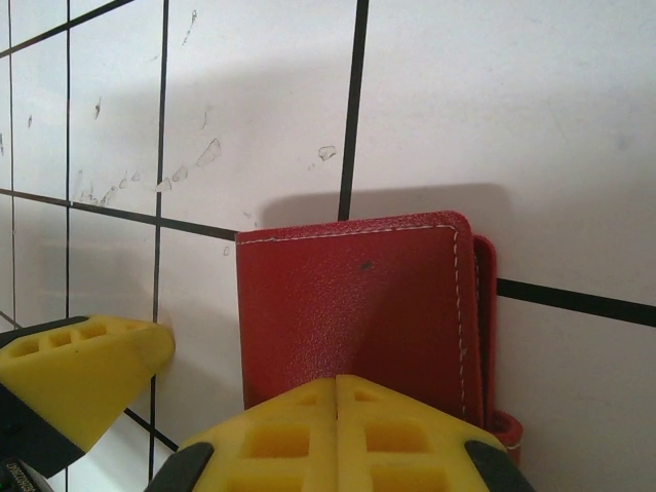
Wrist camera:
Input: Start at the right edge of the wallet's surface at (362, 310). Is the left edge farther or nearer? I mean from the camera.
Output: farther
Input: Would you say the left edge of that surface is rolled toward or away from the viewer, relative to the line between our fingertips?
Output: away
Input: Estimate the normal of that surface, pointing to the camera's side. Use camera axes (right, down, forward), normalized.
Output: x=-0.55, y=0.04, z=-0.84
